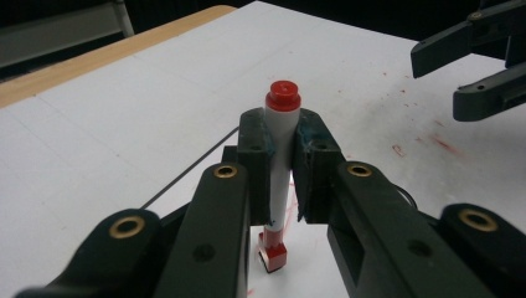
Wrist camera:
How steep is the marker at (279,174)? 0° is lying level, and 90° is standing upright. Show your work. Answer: Ends: lower (273,272); upper (285,81)
Axis, upper to lower (right, down, forward): (-0.02, 0.85, 0.53)
Up: (0.01, -0.71, -0.71)
Result: 77 deg
